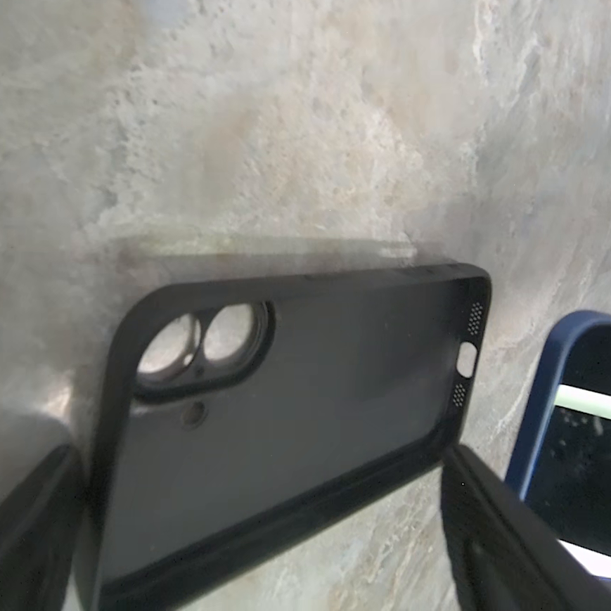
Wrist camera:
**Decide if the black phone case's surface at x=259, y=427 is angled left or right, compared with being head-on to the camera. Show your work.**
Normal (right, down, forward): [0.66, 0.36, -0.66]
Result: Right.

